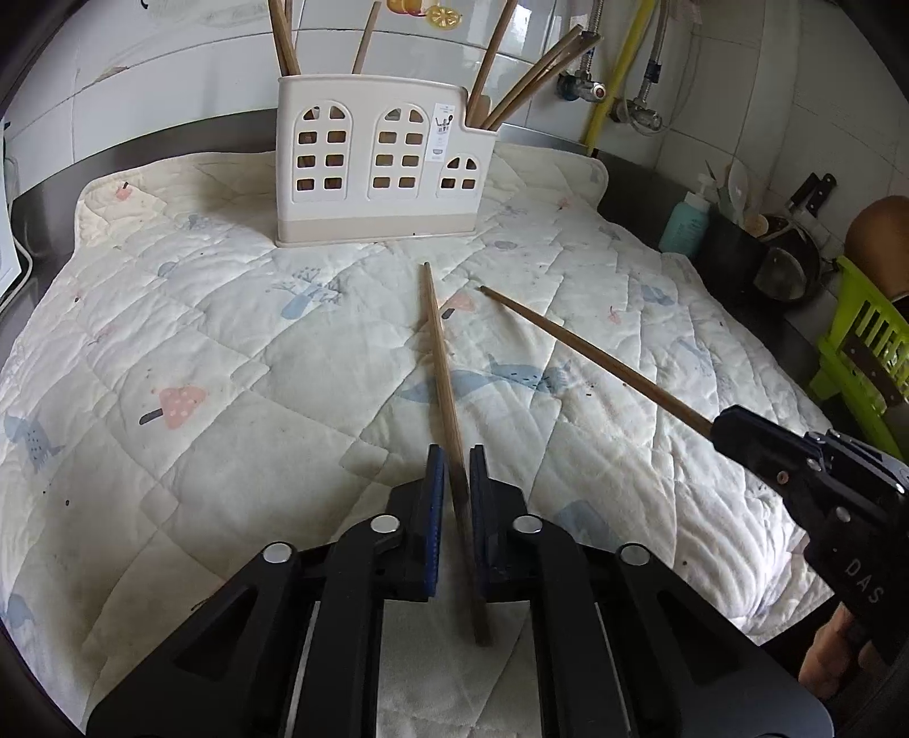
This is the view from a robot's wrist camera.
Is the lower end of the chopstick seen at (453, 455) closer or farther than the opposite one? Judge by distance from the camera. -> Closer
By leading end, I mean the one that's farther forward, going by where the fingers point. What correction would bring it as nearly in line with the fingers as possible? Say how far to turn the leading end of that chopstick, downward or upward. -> Turn it downward by 31°
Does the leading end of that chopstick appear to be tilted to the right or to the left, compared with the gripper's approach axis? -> To the left
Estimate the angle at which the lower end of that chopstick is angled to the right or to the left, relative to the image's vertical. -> To the right by 8°
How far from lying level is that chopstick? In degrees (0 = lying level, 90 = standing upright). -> 2°
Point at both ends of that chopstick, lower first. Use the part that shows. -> (483, 645) and (427, 262)
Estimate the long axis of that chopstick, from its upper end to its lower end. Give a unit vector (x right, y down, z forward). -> (0.12, 0.72, -0.68)
